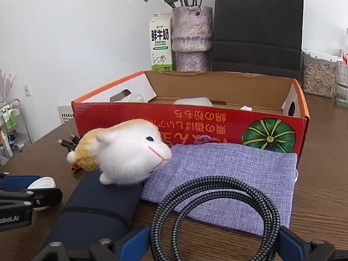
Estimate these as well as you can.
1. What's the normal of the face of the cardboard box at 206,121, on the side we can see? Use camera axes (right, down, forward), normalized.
(-0.40, 0.43, -0.81)
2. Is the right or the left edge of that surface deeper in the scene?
The left edge
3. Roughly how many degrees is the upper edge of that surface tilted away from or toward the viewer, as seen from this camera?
24° toward the viewer
